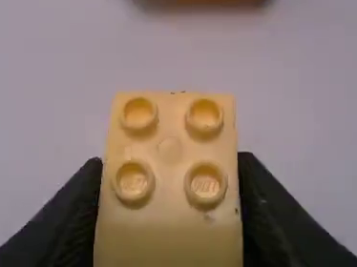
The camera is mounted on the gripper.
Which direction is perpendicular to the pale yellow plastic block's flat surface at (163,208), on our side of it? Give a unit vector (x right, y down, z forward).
(0.01, -0.31, -0.95)
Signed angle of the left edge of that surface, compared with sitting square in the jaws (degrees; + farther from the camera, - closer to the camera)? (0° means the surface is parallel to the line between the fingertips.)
1
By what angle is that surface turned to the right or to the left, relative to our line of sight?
2° left.
